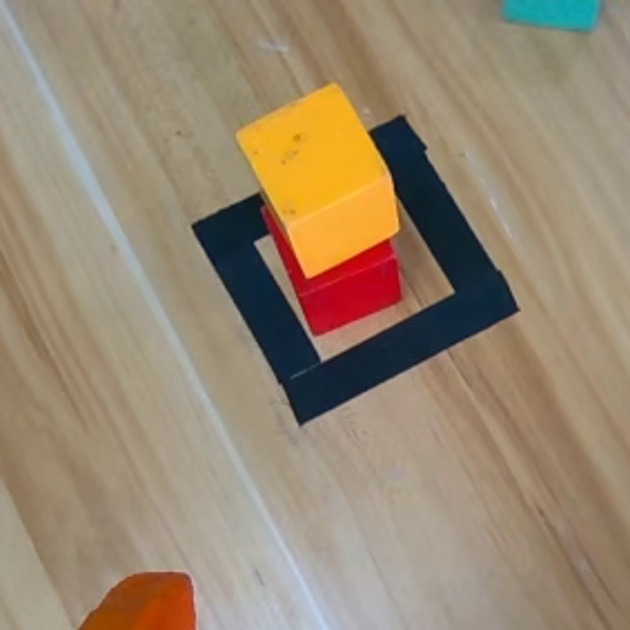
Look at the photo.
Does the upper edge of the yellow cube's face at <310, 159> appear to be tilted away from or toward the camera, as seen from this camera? away
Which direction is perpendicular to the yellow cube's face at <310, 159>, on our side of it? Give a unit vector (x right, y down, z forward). (-0.15, -0.40, -0.90)
